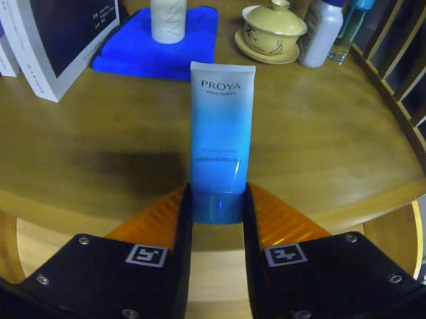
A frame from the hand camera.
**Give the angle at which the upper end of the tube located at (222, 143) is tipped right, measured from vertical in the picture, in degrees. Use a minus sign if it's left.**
2

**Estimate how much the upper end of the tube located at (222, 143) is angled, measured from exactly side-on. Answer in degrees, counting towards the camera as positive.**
20

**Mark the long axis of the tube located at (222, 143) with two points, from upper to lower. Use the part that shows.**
(225, 62) and (219, 224)

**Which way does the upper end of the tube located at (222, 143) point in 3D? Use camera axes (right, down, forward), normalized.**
x=0.02, y=-0.93, z=-0.36

